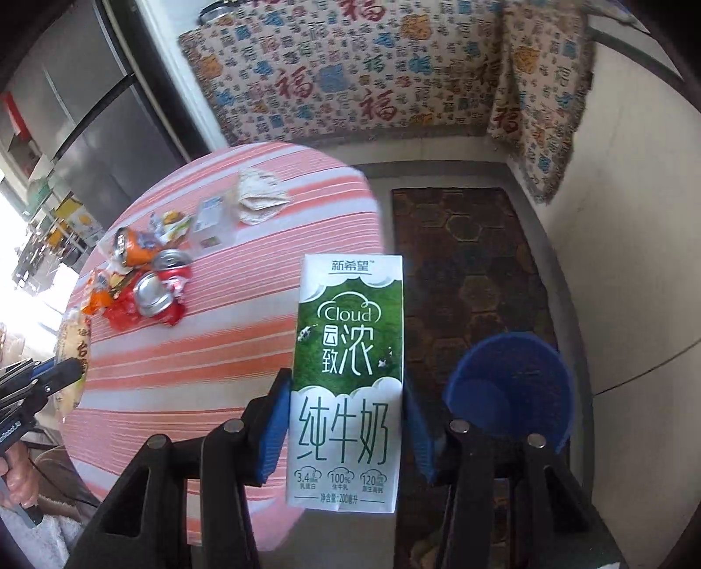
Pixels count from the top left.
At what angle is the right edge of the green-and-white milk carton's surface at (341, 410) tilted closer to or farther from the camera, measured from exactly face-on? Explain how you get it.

Normal (right, down, forward): [-0.03, -0.33, -0.94]
Result: 4° closer.

